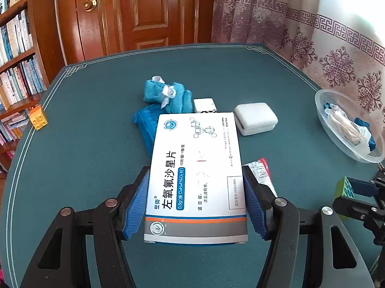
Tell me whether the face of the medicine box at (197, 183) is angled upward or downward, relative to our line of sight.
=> upward
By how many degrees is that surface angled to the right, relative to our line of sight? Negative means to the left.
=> -1
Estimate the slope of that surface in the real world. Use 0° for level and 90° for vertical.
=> 9°
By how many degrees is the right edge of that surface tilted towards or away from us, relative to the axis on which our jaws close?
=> towards us by 2°
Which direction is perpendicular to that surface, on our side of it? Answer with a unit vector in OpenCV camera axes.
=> (-0.04, -0.50, -0.86)
